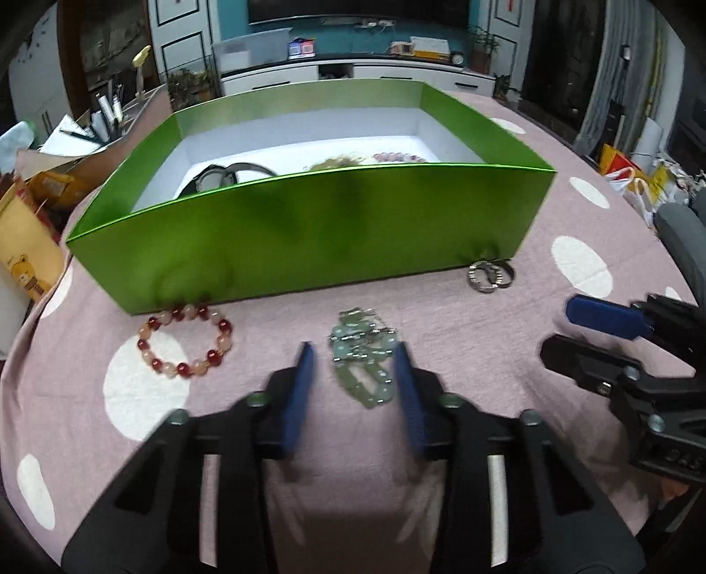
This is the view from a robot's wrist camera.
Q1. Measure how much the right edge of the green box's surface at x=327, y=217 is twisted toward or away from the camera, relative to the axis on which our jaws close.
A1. away from the camera by 10 deg

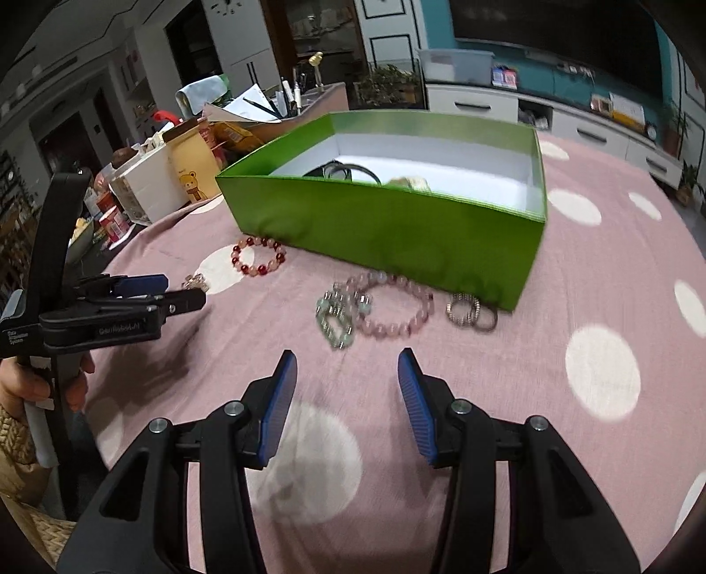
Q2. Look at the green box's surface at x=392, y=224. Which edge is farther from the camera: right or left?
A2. the left edge

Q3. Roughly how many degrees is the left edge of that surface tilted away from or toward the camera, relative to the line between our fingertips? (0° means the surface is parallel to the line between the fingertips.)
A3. away from the camera by 31 deg

